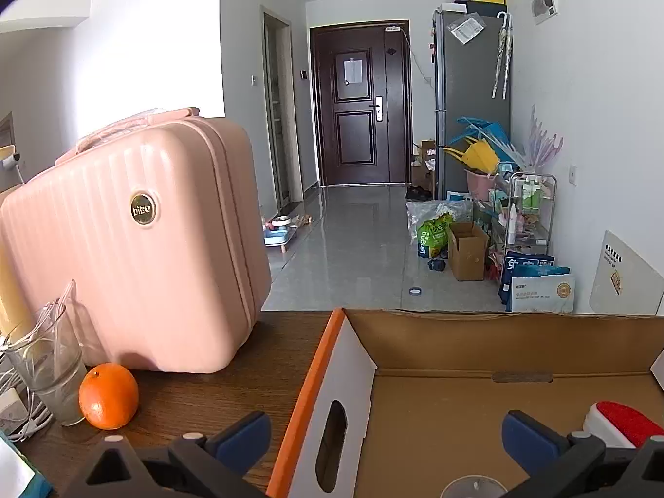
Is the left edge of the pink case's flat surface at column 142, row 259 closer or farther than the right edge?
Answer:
Farther
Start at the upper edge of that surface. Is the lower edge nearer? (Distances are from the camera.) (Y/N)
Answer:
N
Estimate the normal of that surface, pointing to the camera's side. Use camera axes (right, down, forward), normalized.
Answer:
x=-0.13, y=0.39, z=-0.91
